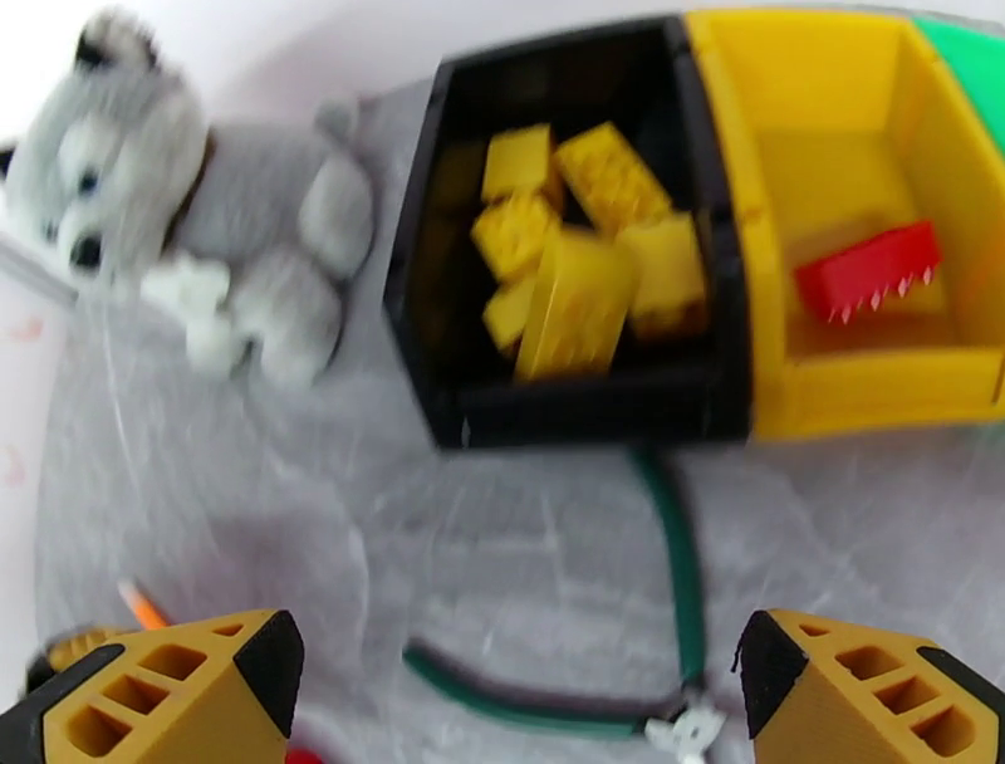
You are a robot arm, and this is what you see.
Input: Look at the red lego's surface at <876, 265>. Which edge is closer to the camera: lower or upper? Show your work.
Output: Normal (right, down, forward): x=-0.36, y=-0.10, z=-0.93
Result: The lower edge
